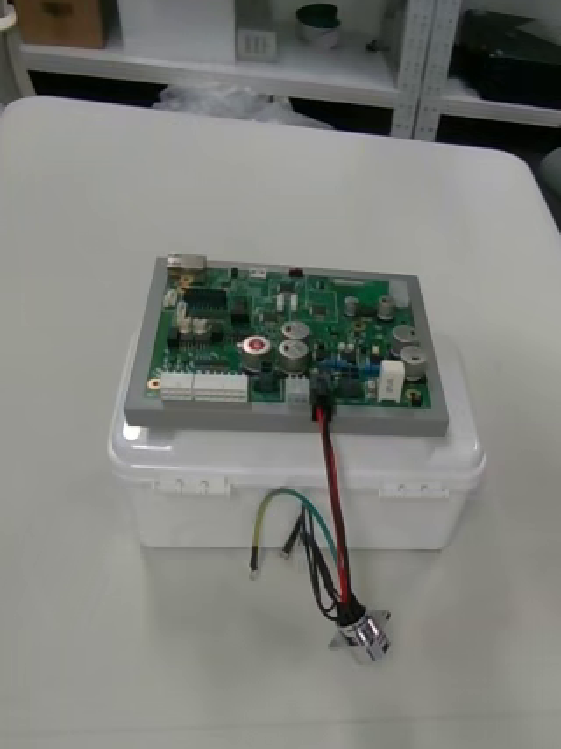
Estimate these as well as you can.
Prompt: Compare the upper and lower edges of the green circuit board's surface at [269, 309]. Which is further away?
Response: upper

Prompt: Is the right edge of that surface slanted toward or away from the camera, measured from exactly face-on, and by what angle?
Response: 2° away

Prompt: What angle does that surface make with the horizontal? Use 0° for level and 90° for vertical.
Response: 1°

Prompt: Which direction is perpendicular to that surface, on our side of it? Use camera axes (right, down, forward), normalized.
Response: [0.02, -0.77, -0.64]

